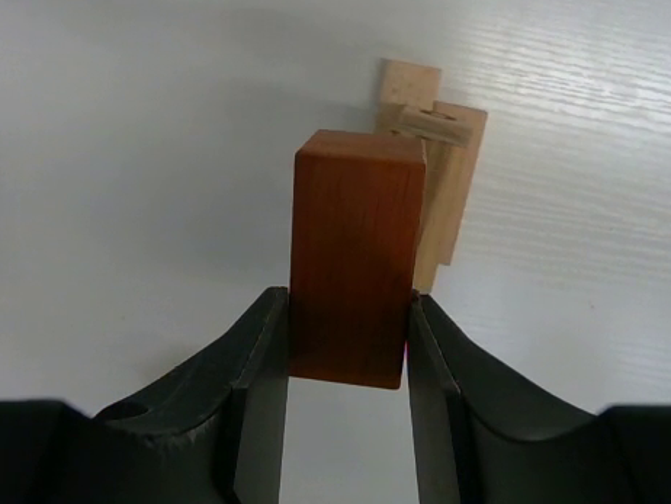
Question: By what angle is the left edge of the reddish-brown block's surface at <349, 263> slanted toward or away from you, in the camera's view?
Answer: 6° away from me

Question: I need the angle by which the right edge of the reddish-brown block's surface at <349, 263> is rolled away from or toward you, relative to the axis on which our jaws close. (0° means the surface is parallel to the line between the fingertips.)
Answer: 5° toward me

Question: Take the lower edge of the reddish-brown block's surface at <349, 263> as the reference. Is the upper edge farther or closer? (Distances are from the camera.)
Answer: closer

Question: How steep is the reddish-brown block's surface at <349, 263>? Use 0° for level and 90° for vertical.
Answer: 4°

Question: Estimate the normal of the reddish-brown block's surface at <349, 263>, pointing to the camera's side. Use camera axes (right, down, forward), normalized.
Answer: (-0.11, 0.36, -0.93)

